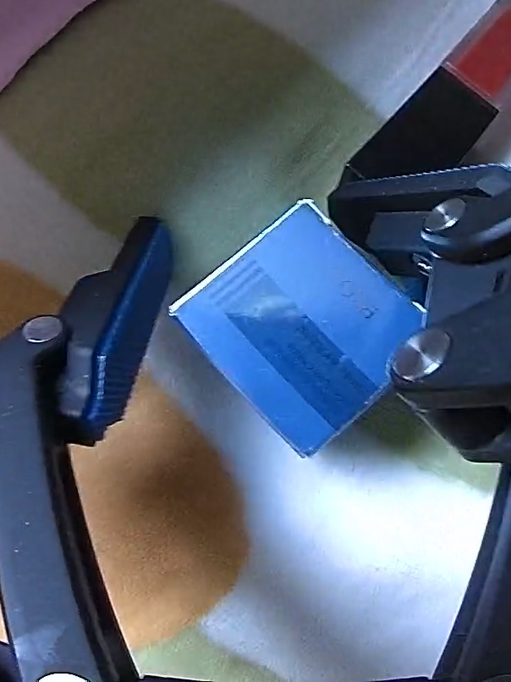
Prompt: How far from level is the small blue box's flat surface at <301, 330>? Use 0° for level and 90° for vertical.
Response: 4°

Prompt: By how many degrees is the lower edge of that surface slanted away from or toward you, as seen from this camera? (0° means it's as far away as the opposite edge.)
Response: 1° toward

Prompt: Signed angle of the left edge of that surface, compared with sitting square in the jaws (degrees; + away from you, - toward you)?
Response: 2

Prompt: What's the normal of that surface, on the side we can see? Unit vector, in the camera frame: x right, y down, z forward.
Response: x=-0.08, y=-0.01, z=-1.00

